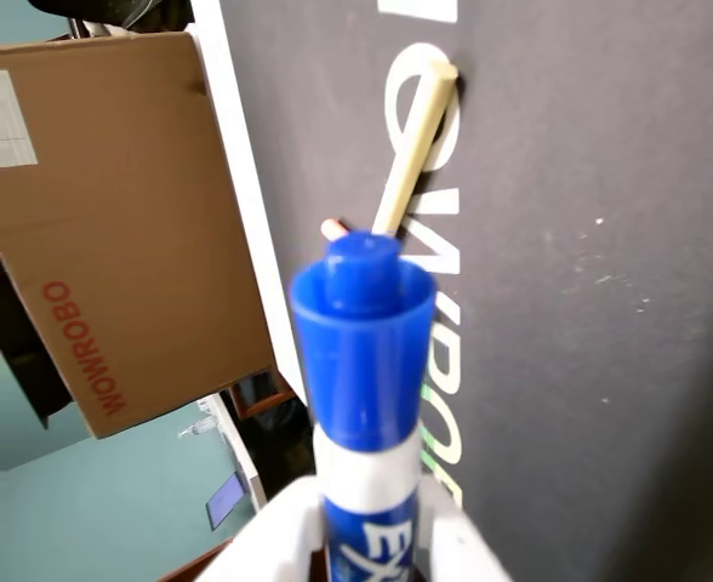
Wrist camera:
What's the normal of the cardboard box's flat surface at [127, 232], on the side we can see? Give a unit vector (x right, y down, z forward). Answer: x=0.50, y=0.29, z=-0.82
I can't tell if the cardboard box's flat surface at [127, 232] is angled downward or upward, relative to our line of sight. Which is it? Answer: Down
